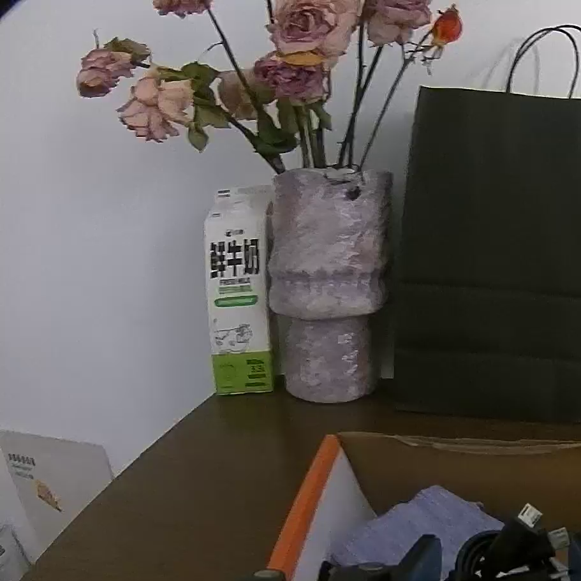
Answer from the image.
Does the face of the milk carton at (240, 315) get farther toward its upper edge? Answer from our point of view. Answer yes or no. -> no
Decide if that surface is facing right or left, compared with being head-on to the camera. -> left
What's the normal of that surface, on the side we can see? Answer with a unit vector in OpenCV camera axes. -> (-0.16, 0.13, -0.98)
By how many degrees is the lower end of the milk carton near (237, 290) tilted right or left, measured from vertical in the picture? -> 2° right
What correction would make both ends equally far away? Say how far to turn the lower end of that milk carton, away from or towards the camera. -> turn it 6° towards the camera
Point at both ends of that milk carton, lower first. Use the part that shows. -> (246, 395) and (238, 186)
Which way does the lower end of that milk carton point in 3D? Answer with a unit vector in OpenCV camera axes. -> (0.05, 0.99, 0.11)
